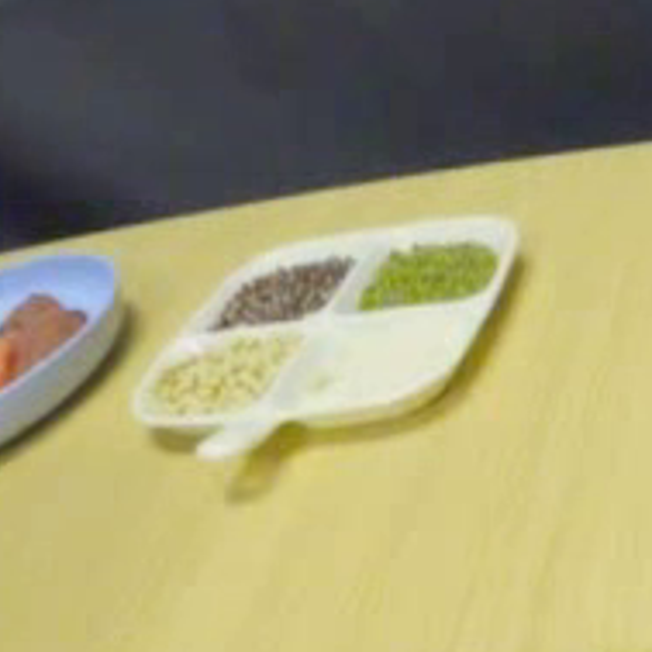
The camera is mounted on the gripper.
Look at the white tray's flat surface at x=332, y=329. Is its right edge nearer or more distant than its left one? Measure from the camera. Nearer
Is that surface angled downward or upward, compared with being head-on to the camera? Up
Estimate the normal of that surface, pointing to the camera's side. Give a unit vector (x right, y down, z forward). (-0.30, -0.82, -0.49)
